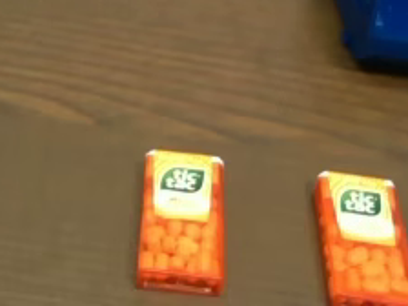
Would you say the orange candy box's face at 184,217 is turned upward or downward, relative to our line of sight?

Upward

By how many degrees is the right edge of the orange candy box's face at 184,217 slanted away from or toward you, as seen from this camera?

8° away from me

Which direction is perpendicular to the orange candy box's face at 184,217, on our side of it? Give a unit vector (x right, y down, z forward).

[0.14, -0.59, -0.80]

